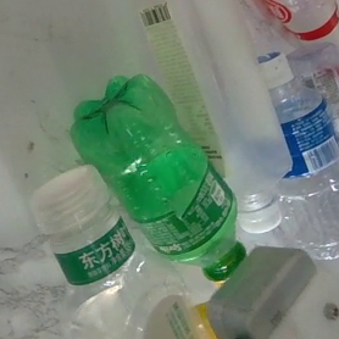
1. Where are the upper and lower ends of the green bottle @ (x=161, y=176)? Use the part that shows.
(x=100, y=86) and (x=227, y=276)
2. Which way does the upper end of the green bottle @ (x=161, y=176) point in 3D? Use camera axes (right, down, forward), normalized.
(-0.52, -0.78, -0.35)
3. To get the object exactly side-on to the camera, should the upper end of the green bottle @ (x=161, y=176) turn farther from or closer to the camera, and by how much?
Turn it farther from the camera by 21°.
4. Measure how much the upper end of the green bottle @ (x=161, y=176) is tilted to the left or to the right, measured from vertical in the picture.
Left by 34°.
